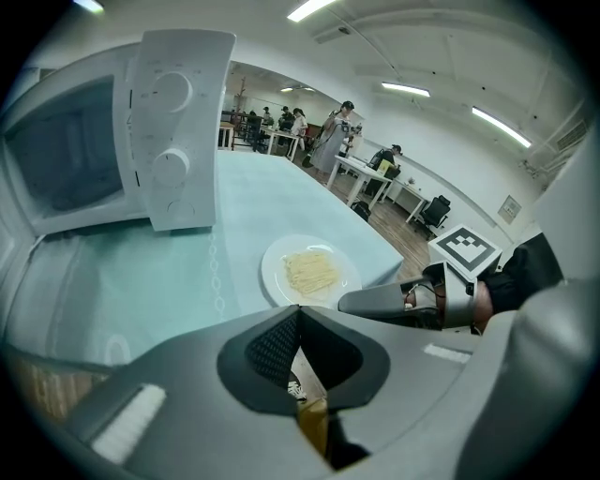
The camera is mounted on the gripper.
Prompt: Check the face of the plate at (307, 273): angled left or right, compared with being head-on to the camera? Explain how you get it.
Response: Normal (right, down, forward): x=0.28, y=-0.65, z=-0.70
Result: right

